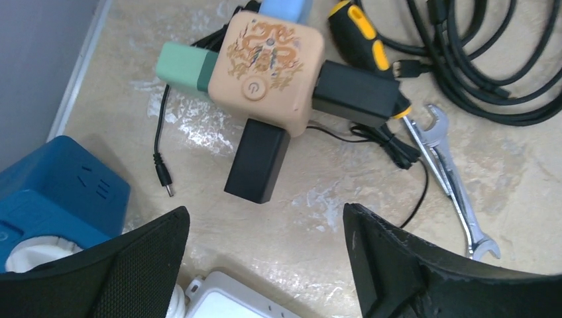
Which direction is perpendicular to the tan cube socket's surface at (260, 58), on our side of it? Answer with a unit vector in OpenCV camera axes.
(-0.13, -0.03, -0.99)
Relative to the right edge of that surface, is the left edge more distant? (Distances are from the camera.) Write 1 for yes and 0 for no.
1
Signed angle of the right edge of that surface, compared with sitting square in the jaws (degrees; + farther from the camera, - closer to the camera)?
-7
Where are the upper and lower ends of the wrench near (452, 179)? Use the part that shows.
(424, 107) and (484, 260)
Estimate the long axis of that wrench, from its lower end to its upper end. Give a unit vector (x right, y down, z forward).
(-0.44, -0.89, -0.14)
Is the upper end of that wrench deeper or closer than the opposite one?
Closer.
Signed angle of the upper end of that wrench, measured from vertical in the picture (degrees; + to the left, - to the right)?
21
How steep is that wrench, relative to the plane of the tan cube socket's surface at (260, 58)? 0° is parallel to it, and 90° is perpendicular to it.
13 degrees.
